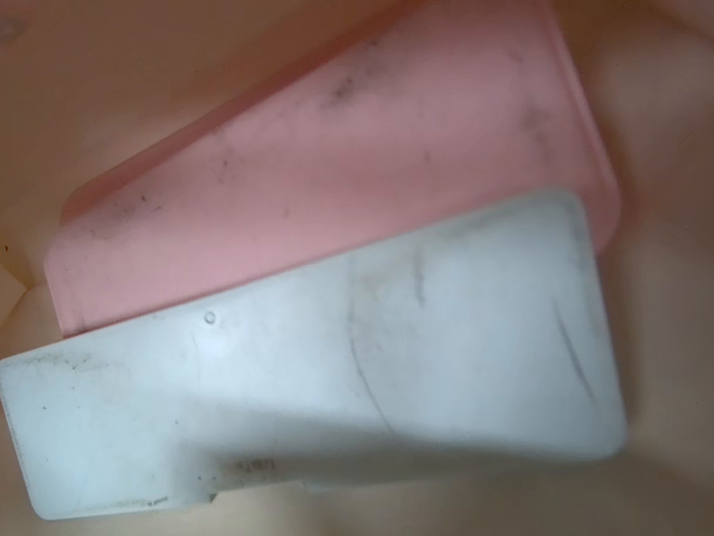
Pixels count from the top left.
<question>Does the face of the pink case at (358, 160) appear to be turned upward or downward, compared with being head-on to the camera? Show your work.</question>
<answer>Normal (right, down, forward): [-0.01, -0.18, -0.98]
Result: up</answer>
